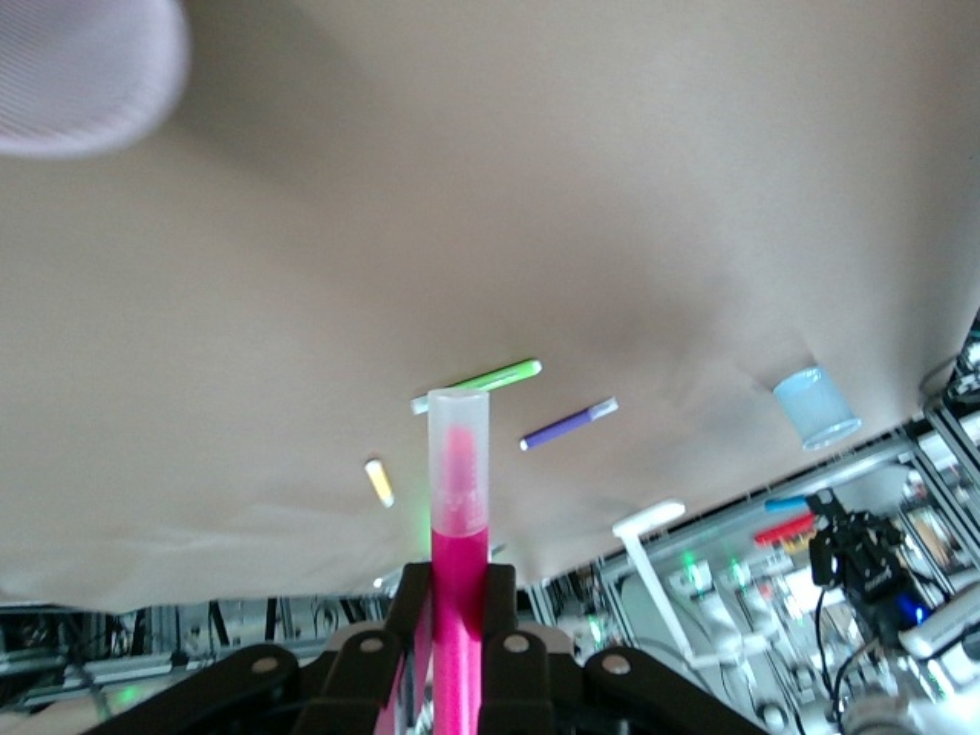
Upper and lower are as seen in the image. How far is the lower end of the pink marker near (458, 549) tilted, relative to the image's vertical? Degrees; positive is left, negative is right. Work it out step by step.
Ends: lower (456, 734); upper (460, 389)
Result: 1
